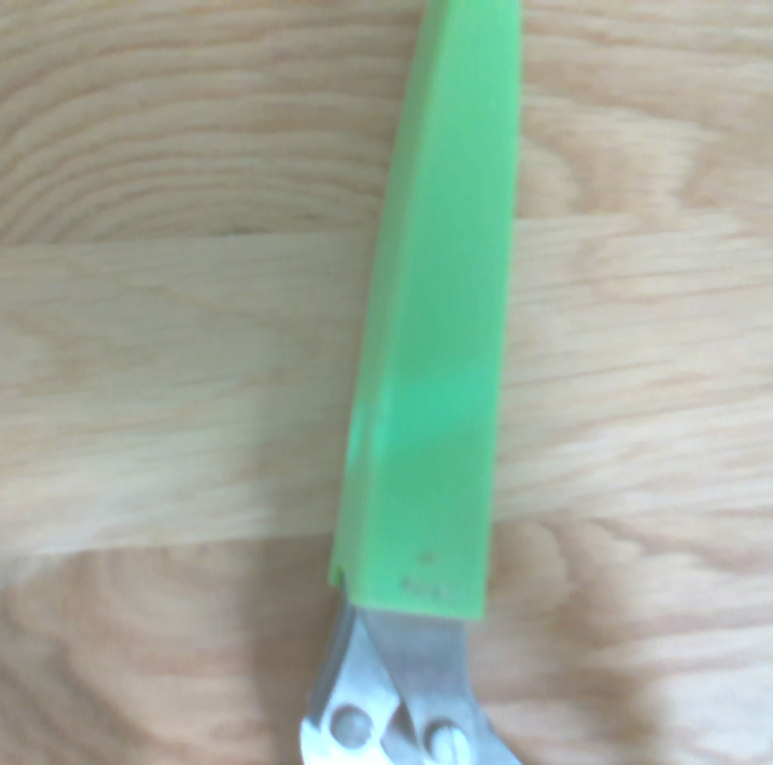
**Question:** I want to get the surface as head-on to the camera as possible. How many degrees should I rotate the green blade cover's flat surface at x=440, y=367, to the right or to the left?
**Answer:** turn it 13° left

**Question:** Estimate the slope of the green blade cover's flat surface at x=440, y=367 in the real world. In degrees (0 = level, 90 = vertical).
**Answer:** 2°

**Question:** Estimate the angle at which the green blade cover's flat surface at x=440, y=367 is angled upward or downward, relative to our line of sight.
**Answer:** 6° up

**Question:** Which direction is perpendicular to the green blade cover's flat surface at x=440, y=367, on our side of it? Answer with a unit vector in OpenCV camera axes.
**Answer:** [0.17, -0.09, -0.98]

